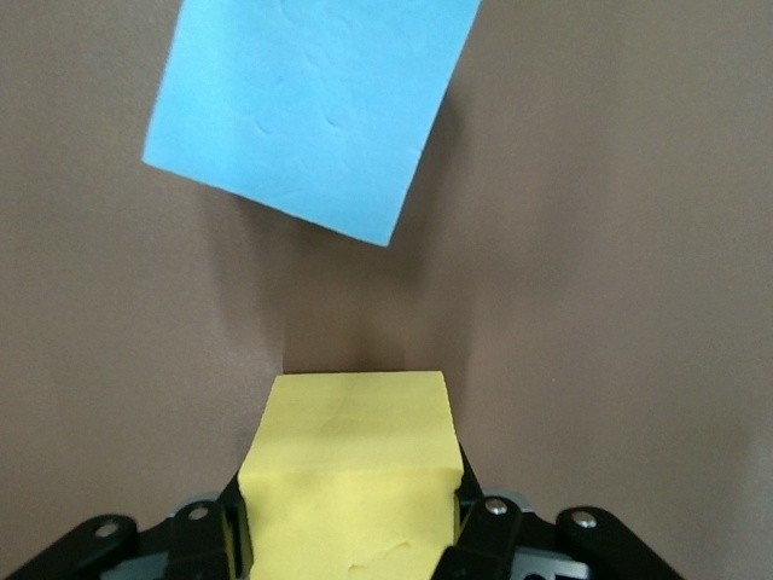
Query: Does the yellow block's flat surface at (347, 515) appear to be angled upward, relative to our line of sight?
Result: No.
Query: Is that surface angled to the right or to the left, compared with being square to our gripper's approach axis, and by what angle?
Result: Right by 1°.
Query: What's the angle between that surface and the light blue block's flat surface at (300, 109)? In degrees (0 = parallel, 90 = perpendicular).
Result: 7°.
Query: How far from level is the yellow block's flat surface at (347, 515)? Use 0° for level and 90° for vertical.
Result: 6°.
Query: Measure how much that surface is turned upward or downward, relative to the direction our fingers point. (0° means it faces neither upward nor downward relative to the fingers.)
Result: Down by 3°.
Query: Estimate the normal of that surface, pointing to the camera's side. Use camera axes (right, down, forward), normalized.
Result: (0.02, 0.16, -0.99)
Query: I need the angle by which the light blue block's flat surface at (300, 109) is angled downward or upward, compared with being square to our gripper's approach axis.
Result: Down by 8°.
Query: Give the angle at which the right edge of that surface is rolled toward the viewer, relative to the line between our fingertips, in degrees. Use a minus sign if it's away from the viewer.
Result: -5
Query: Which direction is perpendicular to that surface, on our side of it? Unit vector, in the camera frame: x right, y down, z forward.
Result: (0.09, 0.25, -0.96)
